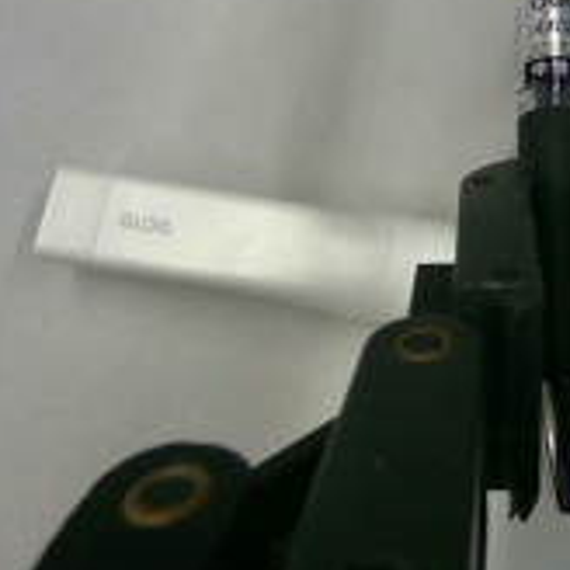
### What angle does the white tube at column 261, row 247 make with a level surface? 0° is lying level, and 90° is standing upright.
2°

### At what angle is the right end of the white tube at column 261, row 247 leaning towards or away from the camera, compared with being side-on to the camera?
Towards by 13°

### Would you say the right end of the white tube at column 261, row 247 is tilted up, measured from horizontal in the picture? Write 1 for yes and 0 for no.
0

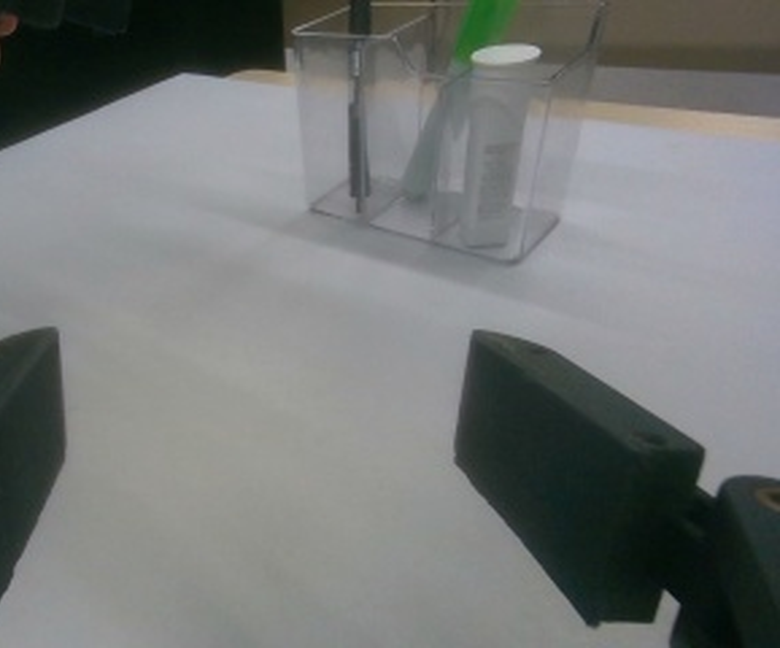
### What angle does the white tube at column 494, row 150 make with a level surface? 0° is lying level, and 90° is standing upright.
88°

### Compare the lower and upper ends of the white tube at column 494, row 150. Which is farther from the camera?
Lower

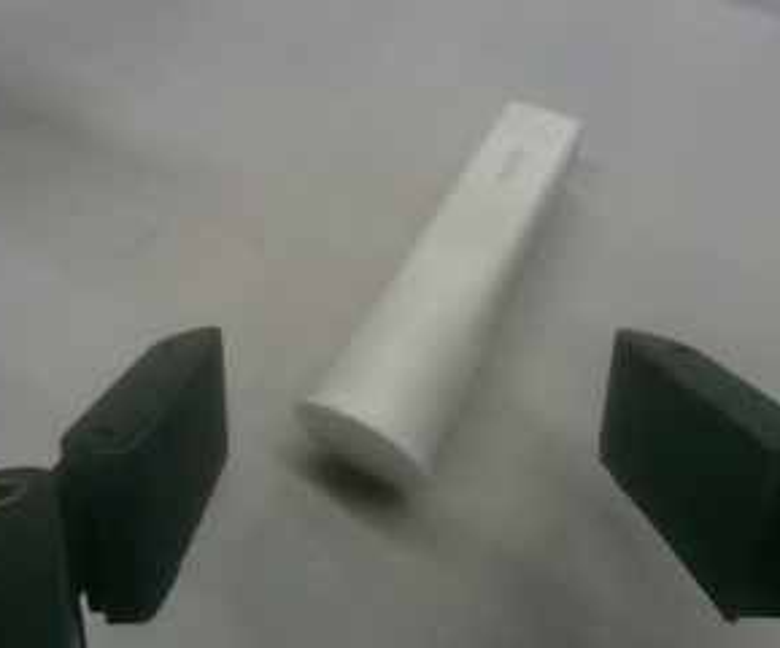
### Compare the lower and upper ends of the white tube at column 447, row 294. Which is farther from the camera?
Upper

